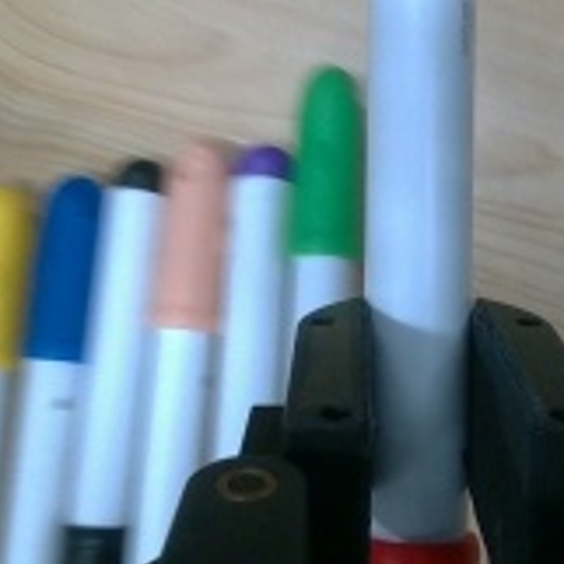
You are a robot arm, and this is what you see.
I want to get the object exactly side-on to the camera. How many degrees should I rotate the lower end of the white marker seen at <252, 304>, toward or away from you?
Turn it away from me by 8 degrees.
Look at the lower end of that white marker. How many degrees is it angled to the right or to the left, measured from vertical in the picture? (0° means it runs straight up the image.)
Left by 5 degrees.
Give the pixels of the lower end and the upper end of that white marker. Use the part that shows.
<239, 459> and <266, 147>
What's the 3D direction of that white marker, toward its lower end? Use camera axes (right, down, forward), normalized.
x=-0.08, y=0.98, z=-0.16
